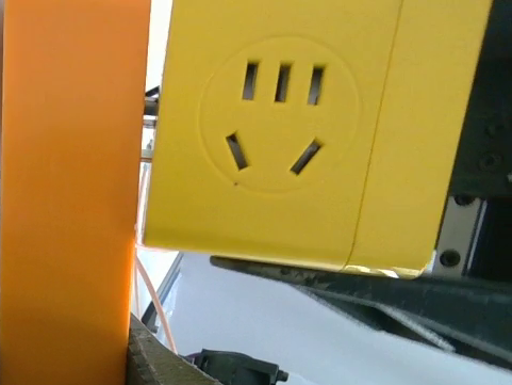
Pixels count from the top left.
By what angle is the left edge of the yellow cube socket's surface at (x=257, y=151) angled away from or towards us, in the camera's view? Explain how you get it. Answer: Normal (right, down, forward): (0.27, 0.01, -0.96)
Result: towards us by 15 degrees
